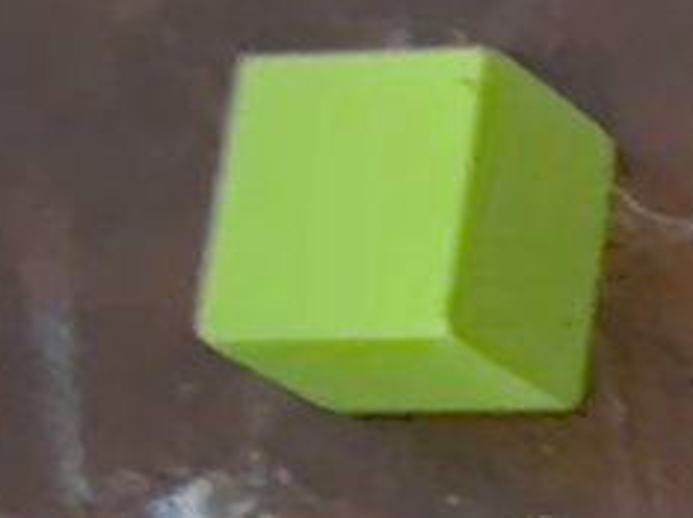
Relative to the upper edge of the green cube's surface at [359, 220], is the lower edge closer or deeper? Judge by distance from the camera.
closer

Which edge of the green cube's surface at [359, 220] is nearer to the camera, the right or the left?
right

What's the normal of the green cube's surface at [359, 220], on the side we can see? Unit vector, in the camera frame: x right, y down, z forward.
x=-0.73, y=-0.40, z=-0.56

